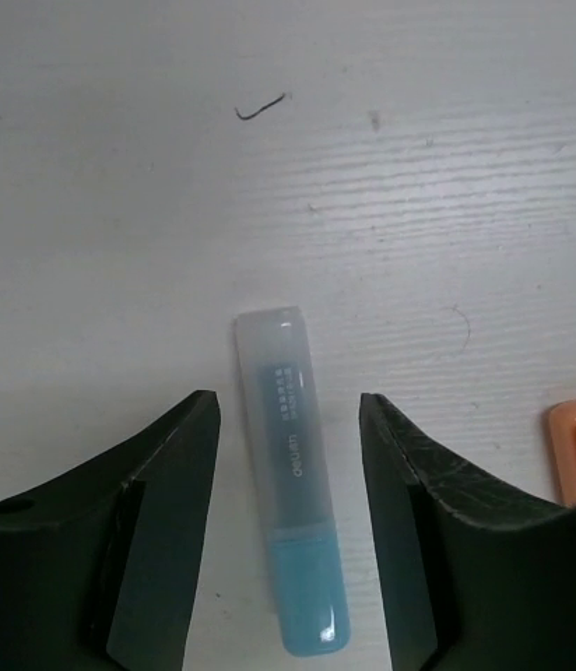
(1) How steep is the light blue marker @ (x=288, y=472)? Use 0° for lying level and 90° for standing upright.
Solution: 7 degrees
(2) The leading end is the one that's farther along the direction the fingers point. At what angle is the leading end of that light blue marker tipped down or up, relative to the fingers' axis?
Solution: 35 degrees up
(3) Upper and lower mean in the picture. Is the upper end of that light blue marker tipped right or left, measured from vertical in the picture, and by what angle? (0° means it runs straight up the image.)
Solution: 8 degrees left
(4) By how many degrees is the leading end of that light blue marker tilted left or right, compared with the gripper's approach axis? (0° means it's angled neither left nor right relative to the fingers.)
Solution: 9 degrees left
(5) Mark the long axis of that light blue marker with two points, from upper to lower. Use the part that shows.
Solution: (x=266, y=309) and (x=314, y=656)
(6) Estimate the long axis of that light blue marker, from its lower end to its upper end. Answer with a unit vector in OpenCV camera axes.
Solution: x=-0.14, y=-0.99, z=0.09
